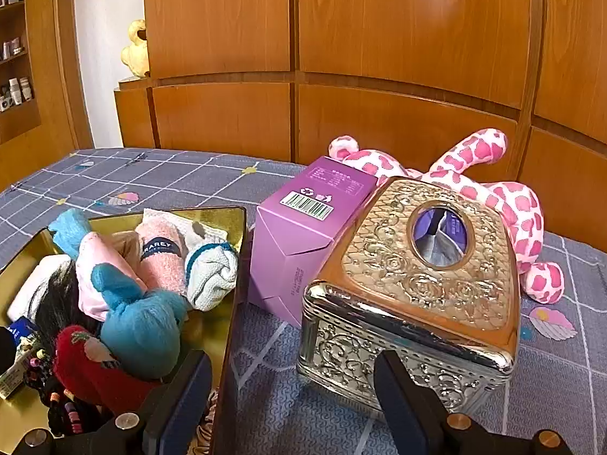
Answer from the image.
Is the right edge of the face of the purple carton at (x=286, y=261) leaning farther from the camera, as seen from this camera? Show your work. Normal (right, down, forward): (-0.42, 0.43, -0.80)
Result: No.
